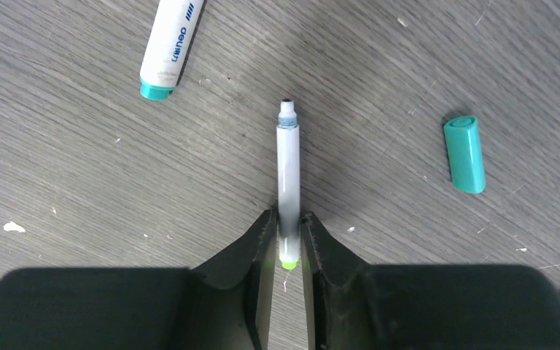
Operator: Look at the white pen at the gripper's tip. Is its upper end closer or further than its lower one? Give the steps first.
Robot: Ends: upper [287, 98]; lower [290, 269]
Axis, lower to upper (right, down, forward): x=-0.03, y=-0.91, z=-0.41
Result: Closer
